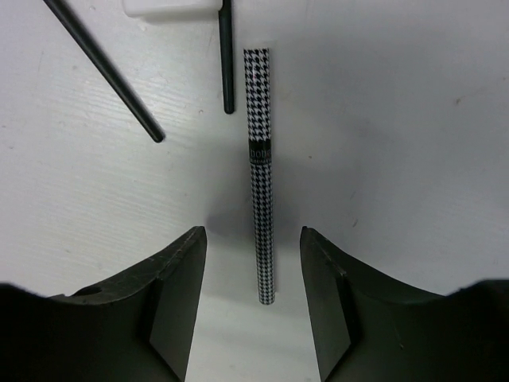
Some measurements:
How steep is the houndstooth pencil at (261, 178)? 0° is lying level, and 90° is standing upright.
1 degree.

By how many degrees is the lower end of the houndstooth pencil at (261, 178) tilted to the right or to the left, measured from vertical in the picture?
To the right by 2 degrees.

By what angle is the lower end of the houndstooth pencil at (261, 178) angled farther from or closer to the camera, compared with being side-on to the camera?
Farther from the camera by 31 degrees.

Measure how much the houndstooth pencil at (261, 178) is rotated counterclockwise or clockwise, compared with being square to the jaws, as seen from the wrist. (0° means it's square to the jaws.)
Counterclockwise by 2 degrees.

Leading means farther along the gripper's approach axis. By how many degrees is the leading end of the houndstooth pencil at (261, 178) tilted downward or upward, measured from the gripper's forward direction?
Upward by 70 degrees.

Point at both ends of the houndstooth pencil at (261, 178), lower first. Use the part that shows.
(266, 304) and (256, 48)

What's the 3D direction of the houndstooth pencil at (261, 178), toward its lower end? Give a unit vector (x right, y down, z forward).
[0.04, 0.87, 0.48]

